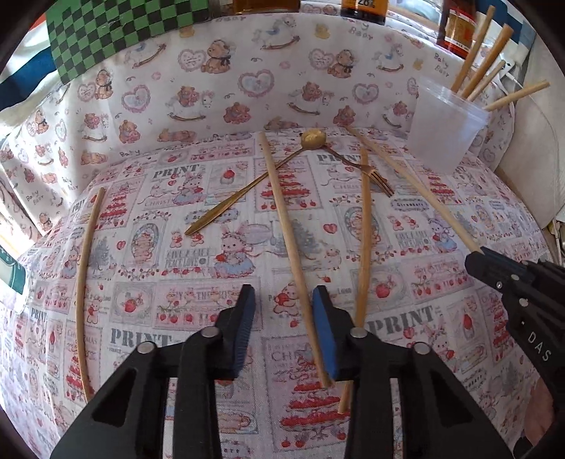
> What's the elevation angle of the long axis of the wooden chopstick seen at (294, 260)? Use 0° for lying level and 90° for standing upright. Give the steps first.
Ends: upper (262, 132); lower (324, 387)
Axis, lower to upper (right, down, forward): (-0.19, -0.81, 0.56)
Up: (0.00, -0.58, -0.81)
Result: 1 deg.
